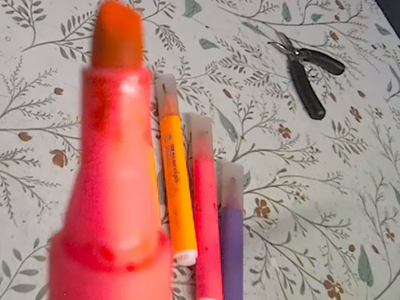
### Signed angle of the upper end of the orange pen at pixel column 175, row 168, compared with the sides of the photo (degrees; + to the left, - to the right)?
6

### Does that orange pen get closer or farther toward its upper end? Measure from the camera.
farther

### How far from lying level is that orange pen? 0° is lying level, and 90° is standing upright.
0°

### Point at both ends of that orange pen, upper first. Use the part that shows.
column 165, row 74 and column 185, row 265

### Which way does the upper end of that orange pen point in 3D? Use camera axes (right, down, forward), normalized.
[-0.12, -0.86, 0.49]

